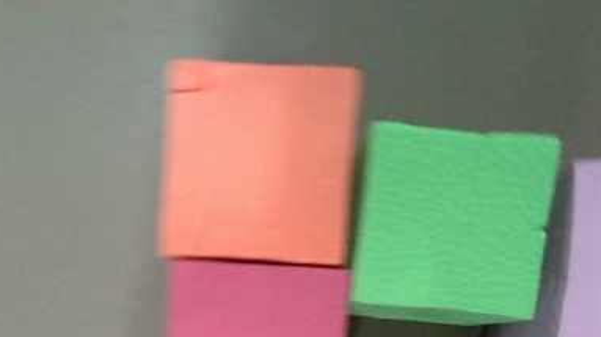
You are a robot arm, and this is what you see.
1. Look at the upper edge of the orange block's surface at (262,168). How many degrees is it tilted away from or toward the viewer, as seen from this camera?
12 deg away
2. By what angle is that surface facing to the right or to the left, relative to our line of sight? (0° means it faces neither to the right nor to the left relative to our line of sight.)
2 deg right
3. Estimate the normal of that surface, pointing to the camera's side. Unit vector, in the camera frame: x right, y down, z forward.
x=0.10, y=-0.21, z=-0.97
